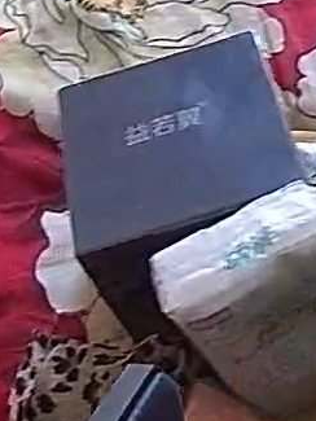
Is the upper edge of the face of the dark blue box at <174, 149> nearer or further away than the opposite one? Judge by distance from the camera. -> further away
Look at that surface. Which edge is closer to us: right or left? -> right
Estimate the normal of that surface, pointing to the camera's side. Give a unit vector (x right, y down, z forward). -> (-0.27, -0.56, -0.78)
